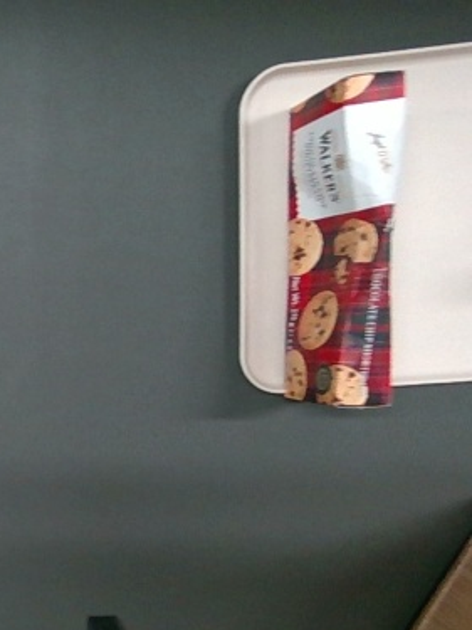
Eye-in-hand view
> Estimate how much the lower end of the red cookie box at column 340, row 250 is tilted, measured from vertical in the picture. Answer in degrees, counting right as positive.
-2
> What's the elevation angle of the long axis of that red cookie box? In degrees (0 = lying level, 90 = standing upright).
1°
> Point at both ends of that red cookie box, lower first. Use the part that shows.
column 335, row 407 and column 347, row 77
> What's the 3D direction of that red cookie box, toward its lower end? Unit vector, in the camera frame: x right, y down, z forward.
(0.02, 1.00, 0.08)
